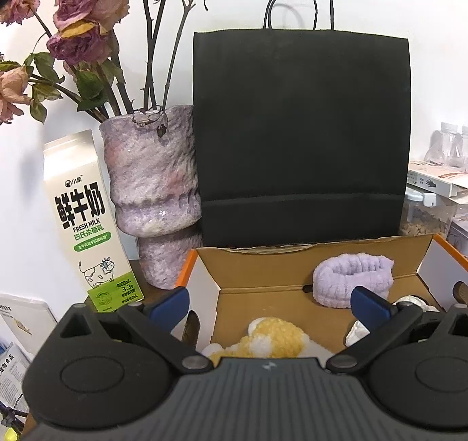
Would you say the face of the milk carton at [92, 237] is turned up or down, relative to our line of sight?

Down.

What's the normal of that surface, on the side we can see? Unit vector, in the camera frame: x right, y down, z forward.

[0.53, 0.28, -0.80]

